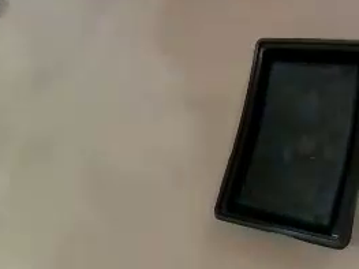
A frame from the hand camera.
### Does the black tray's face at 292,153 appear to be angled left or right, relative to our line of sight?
left

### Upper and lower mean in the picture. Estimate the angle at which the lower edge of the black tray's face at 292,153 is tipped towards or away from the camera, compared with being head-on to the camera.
23 deg towards

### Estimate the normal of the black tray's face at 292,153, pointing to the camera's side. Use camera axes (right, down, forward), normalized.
(-0.45, -0.41, -0.80)

